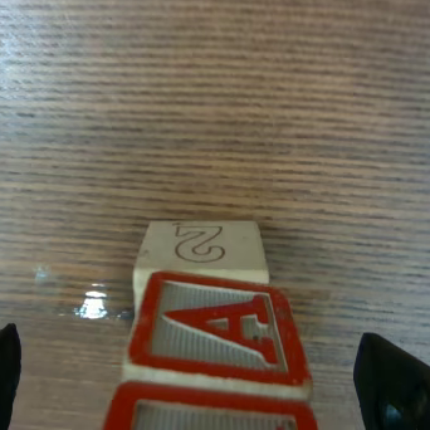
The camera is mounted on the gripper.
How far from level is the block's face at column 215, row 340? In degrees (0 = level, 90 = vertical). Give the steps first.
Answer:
Normal (right, down, forward): x=0.06, y=-0.92, z=-0.39
Up: x=0.00, y=0.36, z=-0.93
Result: 88 degrees.
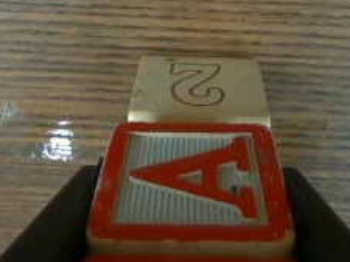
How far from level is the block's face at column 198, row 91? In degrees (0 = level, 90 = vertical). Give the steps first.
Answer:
Normal (right, down, forward): x=0.02, y=-0.88, z=-0.48
Up: x=-0.04, y=0.54, z=-0.84
Result: 86 degrees.
